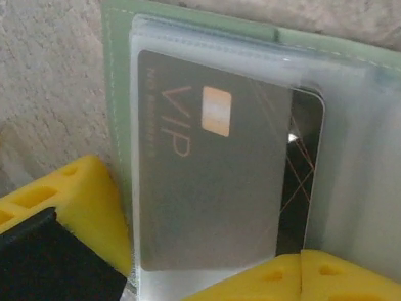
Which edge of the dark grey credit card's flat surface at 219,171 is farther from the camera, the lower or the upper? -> Lower
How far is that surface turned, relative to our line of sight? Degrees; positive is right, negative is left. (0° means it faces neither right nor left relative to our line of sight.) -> -42
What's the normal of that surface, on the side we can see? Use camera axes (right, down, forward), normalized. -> [-0.66, 0.28, -0.69]
